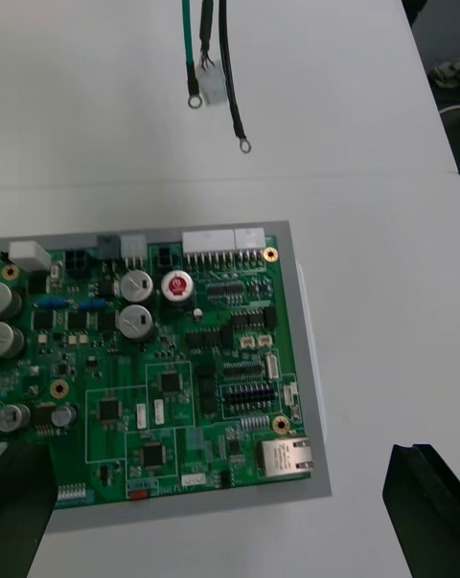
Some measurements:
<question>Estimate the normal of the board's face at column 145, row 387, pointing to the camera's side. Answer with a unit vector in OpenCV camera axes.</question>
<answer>x=0.08, y=-0.22, z=-0.97</answer>
